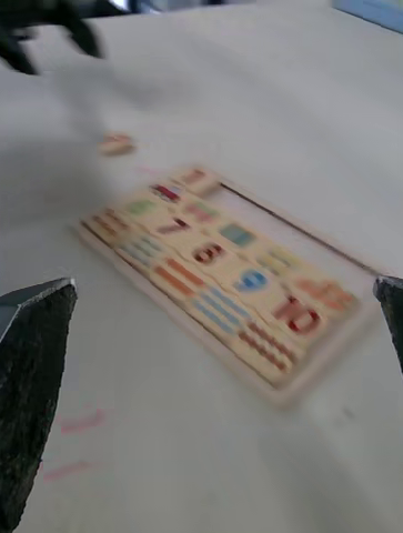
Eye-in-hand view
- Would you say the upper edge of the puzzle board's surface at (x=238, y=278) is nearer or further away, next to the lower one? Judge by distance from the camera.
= further away
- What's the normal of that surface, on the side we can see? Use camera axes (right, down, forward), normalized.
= [0.02, -0.72, -0.69]
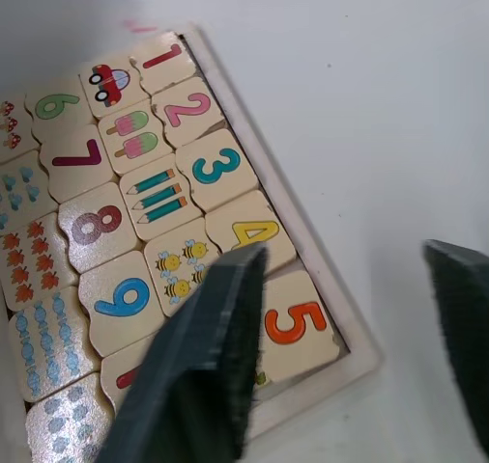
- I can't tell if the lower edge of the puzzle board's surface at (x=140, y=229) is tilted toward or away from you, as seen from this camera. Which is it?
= toward me
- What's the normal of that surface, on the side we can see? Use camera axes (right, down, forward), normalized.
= [-0.20, -0.37, -0.91]
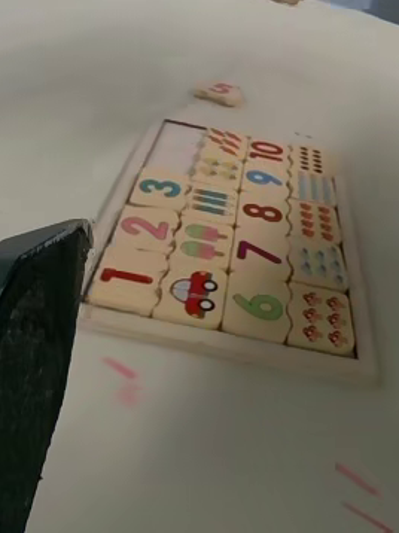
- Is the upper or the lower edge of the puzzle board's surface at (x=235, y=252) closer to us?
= the lower edge
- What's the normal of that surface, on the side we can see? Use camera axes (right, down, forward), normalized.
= [0.17, -0.76, -0.62]
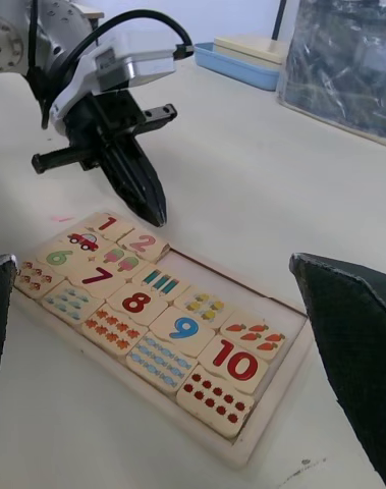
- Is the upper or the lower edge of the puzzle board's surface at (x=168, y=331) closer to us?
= the lower edge
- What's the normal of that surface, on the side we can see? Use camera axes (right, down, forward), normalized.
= [0.16, -0.79, -0.59]
